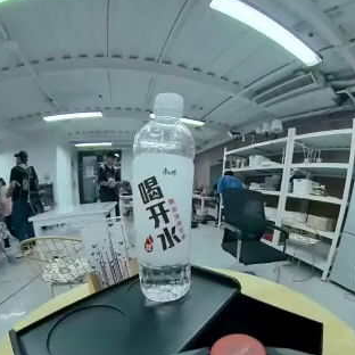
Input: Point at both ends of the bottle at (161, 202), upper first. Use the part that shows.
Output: (169, 93) and (165, 301)
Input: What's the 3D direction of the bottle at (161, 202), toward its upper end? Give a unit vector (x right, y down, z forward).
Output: x=0.05, y=-0.99, z=0.15
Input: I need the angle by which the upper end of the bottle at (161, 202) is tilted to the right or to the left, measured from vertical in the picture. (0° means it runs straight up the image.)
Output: 1° to the right
